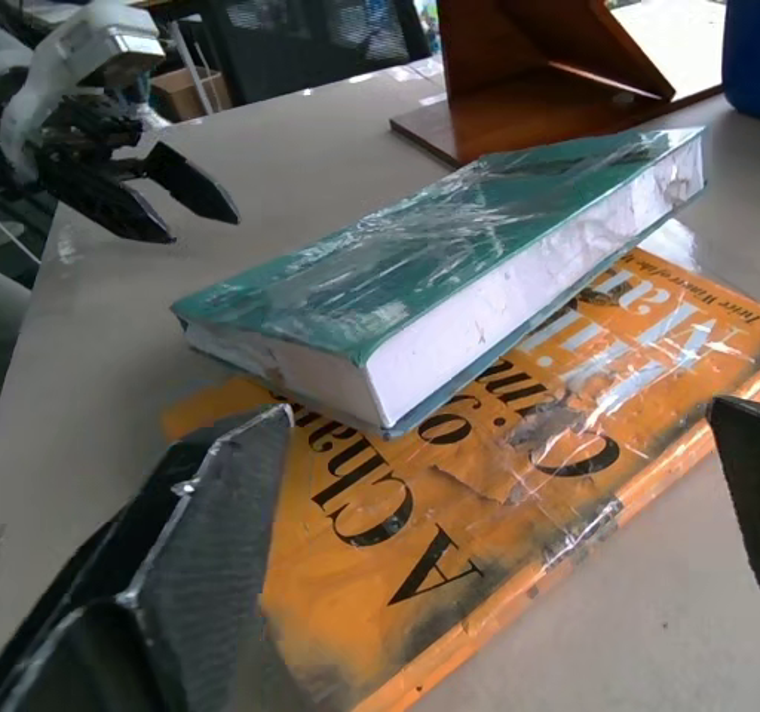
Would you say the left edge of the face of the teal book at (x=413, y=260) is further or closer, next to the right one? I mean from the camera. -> Further.
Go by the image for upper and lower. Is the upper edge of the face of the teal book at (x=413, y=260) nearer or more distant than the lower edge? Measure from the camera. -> More distant.
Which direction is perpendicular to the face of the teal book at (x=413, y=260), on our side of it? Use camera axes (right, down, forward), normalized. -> (-0.34, -0.84, -0.42)
